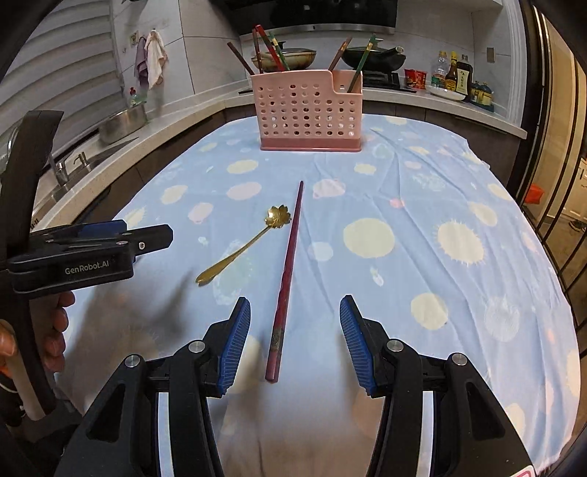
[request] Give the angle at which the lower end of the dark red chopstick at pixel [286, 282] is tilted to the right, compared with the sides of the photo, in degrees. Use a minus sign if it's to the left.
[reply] -9
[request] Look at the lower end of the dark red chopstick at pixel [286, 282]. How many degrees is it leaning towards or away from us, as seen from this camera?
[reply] towards by 44°
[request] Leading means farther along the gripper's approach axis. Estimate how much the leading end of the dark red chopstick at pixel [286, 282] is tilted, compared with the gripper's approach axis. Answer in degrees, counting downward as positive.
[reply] -31
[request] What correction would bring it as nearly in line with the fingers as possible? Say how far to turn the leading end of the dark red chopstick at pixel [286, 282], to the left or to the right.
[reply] turn it left by 7°
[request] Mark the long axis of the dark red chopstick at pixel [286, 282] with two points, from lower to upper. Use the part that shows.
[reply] [270, 382] and [302, 181]
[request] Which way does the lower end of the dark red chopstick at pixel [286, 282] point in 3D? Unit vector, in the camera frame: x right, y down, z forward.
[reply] x=-0.11, y=0.68, z=-0.72
